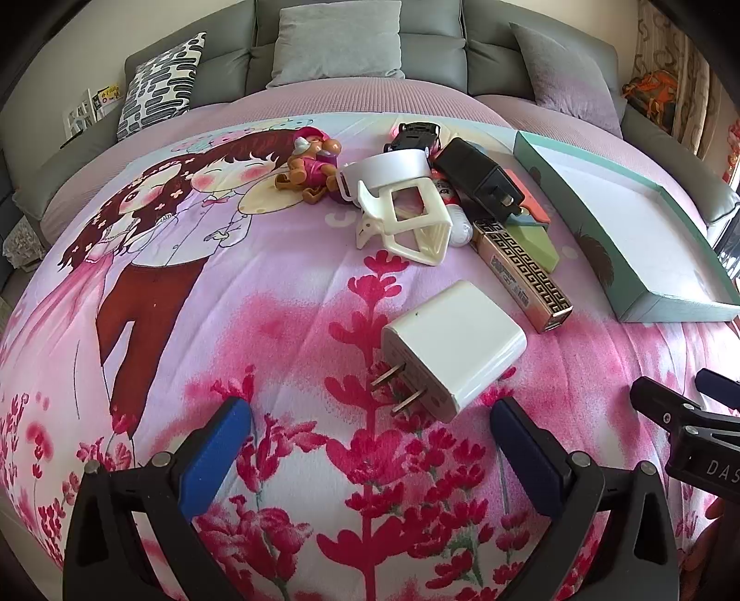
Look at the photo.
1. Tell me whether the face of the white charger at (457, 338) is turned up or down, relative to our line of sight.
up
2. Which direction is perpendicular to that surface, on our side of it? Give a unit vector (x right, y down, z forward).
(0.00, -0.64, -0.77)
